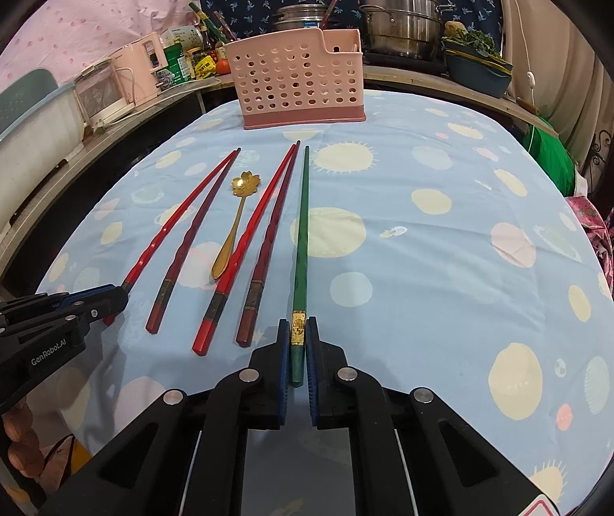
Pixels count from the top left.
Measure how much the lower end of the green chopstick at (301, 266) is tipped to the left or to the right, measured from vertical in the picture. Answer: To the left by 3 deg.
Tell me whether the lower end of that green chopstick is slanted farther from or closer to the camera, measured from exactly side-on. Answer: Closer to the camera.
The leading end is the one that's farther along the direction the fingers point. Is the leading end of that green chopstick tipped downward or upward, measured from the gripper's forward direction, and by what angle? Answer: Upward by 37 deg.
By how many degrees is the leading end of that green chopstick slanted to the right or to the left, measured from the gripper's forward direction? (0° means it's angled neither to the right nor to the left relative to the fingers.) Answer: To the right by 3 deg.
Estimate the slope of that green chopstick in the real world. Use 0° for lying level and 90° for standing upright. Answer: 1 deg.
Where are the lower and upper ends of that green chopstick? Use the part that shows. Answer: (295, 387) and (307, 145)
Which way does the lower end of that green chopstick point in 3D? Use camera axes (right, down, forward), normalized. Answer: x=-0.03, y=0.76, z=-0.65
